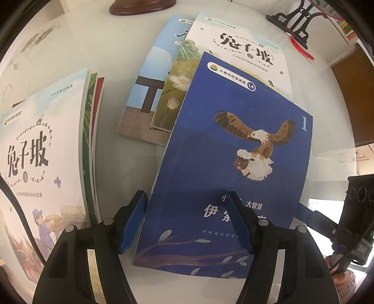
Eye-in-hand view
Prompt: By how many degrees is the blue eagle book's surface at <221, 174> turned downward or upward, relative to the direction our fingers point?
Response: 18° upward

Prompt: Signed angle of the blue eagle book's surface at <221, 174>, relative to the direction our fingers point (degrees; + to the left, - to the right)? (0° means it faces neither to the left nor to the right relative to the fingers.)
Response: -7

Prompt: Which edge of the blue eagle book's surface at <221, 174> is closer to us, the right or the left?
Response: the left edge

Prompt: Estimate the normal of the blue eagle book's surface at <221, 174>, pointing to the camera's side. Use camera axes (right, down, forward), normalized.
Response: (0.14, -0.07, -0.99)

